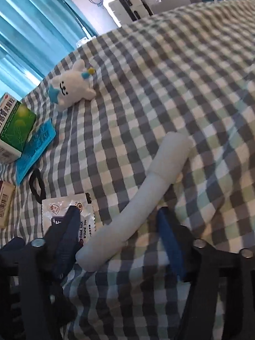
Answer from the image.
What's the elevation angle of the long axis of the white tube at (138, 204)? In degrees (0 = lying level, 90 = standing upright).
4 degrees.
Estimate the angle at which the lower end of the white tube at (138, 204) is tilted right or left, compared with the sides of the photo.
37 degrees left.
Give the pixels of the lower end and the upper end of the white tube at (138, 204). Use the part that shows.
(85, 271) and (186, 134)
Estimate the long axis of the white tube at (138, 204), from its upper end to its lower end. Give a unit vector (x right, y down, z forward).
x=-0.59, y=0.80, z=-0.09
